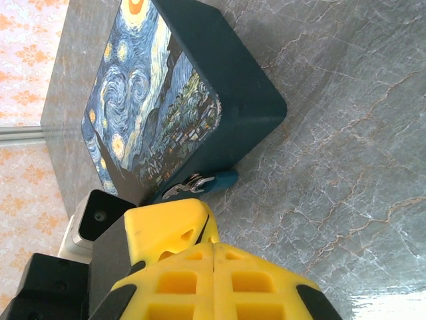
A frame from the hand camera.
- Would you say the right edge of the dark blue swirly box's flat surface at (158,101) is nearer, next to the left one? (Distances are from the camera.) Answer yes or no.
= yes
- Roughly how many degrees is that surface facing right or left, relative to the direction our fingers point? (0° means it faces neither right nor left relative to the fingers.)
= 45 deg left
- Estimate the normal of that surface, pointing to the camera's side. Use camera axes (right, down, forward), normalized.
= (-0.70, 0.15, -0.70)
